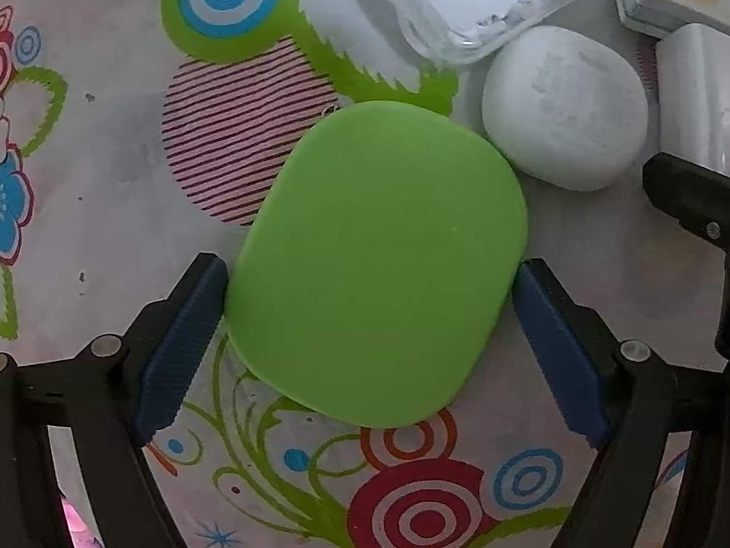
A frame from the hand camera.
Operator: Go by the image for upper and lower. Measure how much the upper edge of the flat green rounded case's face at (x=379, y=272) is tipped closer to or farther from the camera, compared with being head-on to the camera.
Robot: 2° closer to the camera
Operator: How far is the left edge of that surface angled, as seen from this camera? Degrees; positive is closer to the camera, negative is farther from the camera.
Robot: 2
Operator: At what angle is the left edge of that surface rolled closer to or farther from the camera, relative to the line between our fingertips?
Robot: 1° farther from the camera
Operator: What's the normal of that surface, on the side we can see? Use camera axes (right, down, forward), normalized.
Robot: [0.00, 0.04, -1.00]
